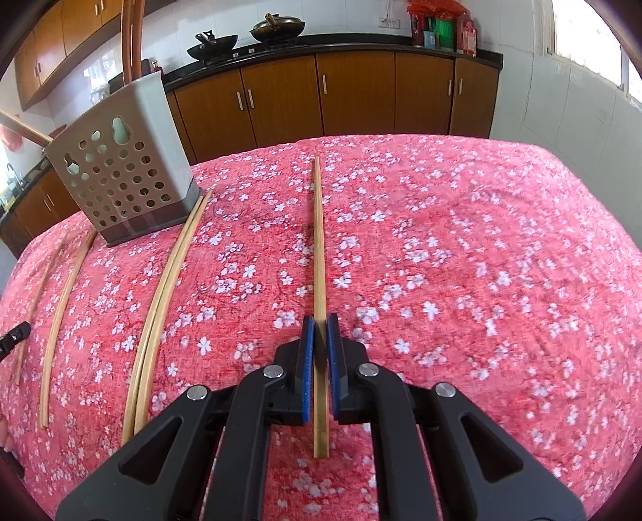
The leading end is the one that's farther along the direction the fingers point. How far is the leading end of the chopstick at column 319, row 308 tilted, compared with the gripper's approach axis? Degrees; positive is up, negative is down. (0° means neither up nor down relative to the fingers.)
34
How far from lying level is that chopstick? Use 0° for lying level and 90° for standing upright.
0°
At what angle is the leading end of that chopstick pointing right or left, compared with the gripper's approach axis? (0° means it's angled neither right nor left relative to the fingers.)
Left by 1°
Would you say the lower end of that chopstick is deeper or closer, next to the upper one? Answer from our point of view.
Closer
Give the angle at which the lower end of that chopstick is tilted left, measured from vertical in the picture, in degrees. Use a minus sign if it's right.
-1
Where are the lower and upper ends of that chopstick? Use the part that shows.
column 321, row 457 and column 318, row 156
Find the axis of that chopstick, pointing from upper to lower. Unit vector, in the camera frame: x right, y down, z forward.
x=0.01, y=0.75, z=-0.66
